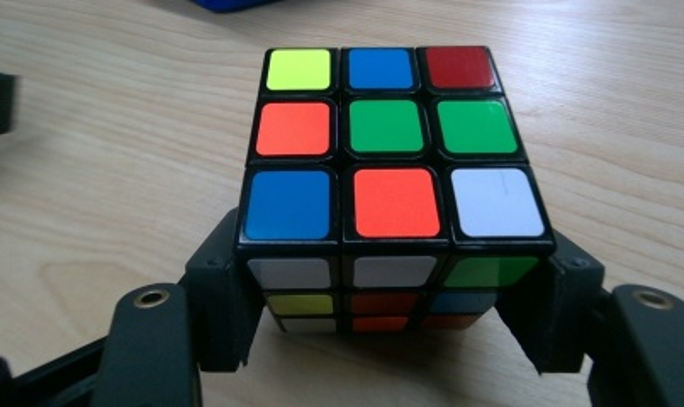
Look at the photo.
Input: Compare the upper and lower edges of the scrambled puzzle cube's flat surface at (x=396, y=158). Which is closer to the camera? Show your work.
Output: Normal (right, down, forward): (-0.01, -0.49, -0.87)
Result: the lower edge
